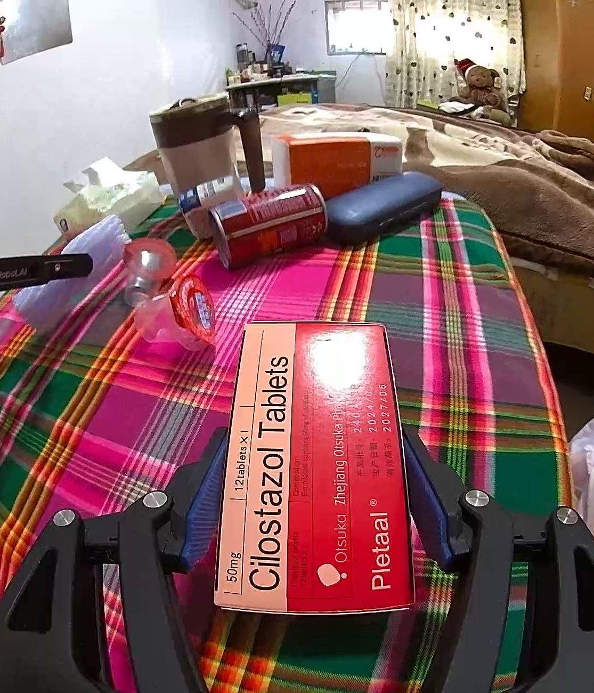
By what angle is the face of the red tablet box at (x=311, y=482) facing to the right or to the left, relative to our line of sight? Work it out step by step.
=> Normal (right, down, forward): (-0.06, -0.65, -0.76)
Result: 1° left.
